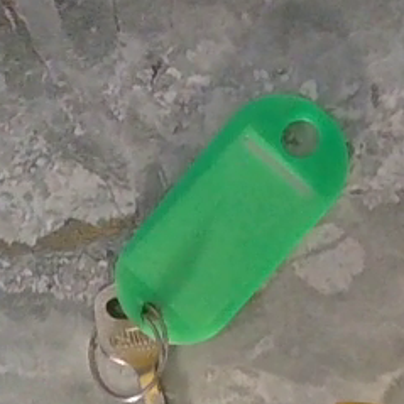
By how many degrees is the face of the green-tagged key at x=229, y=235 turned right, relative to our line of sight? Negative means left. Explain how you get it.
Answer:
Normal (right, down, forward): [-0.19, 0.15, -0.97]
Result: -9
